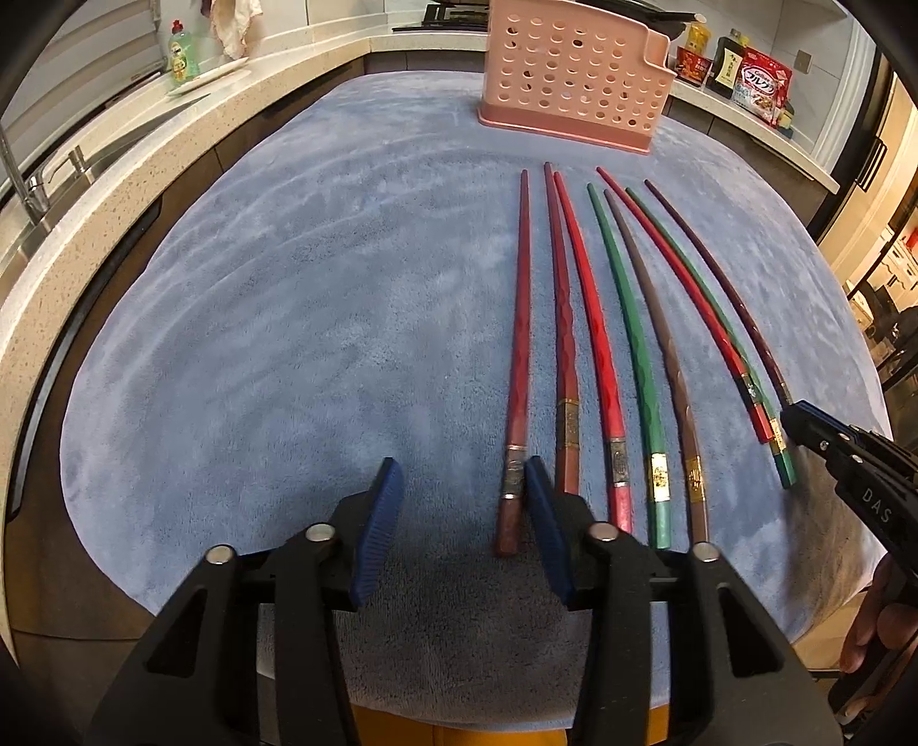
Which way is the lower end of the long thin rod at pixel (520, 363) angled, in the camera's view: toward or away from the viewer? Toward the viewer
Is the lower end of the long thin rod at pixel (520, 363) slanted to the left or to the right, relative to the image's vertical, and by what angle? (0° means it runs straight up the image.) To the left by 3 deg
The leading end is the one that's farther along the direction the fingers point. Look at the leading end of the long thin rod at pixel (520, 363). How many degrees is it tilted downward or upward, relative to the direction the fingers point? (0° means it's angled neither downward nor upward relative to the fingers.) Upward by 46 deg
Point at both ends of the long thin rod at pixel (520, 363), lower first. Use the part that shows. (504, 556) and (524, 170)
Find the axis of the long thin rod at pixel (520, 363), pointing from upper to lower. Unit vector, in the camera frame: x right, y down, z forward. [-0.13, 0.87, -0.48]
